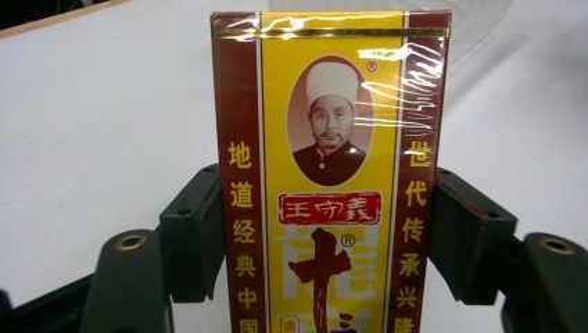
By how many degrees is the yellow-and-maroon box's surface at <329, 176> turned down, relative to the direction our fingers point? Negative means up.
-7
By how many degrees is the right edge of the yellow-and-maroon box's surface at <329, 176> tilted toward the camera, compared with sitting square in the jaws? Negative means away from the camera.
0
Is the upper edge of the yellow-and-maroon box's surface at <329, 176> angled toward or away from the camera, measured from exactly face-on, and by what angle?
13° toward
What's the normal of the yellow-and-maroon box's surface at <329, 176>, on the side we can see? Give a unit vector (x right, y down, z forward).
(0.00, 0.18, -0.98)
